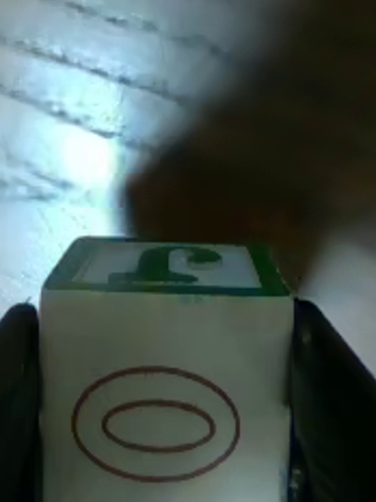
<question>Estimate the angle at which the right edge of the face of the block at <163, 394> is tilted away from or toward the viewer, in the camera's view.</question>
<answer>0 degrees</answer>
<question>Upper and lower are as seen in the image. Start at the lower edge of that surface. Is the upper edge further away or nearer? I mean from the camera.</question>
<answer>Nearer</answer>
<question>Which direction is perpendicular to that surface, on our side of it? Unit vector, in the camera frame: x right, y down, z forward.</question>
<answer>x=0.03, y=0.29, z=-0.96</answer>
